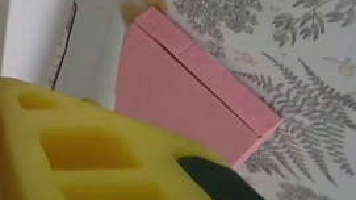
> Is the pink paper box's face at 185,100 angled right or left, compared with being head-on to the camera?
left
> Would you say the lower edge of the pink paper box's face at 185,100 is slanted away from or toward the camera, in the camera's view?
away
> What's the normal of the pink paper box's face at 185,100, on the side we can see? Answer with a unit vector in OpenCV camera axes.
(-0.64, 0.53, -0.56)
